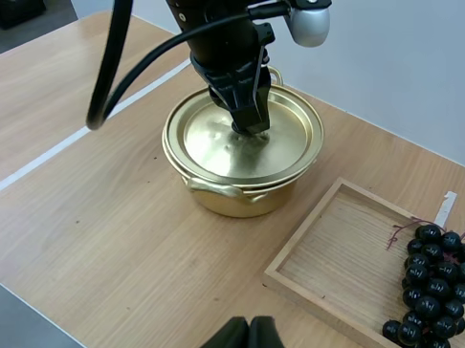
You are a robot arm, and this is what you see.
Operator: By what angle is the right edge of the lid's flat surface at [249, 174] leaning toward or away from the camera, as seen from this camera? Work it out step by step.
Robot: Normal (right, down, forward): (-0.03, -0.70, -0.72)
Result: 0 degrees
